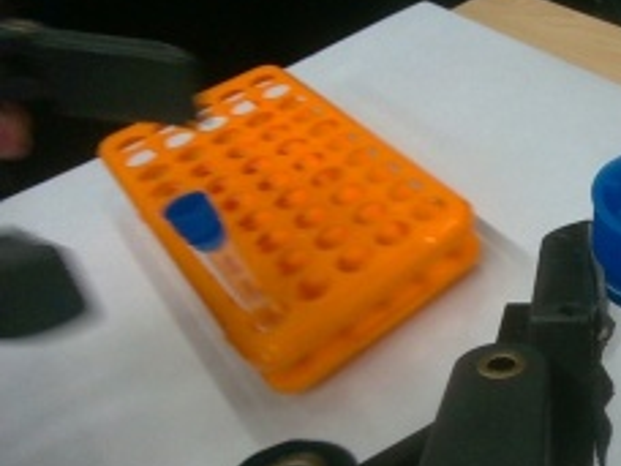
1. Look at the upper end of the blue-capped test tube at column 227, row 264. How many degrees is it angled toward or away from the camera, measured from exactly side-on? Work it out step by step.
Ends: upper column 179, row 198; lower column 273, row 327
Axis, lower to upper (right, down, forward): [-0.26, -0.59, -0.76]
Result: 50° toward
